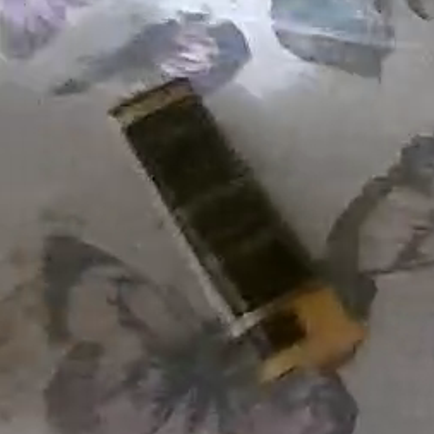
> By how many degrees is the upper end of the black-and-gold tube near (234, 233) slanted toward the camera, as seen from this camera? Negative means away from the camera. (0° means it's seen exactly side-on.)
-23
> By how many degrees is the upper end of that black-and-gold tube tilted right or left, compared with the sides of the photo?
Left by 31°
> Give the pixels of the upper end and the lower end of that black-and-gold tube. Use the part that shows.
(148, 85) and (325, 377)
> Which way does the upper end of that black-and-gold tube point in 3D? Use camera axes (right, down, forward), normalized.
(-0.45, -0.80, 0.40)
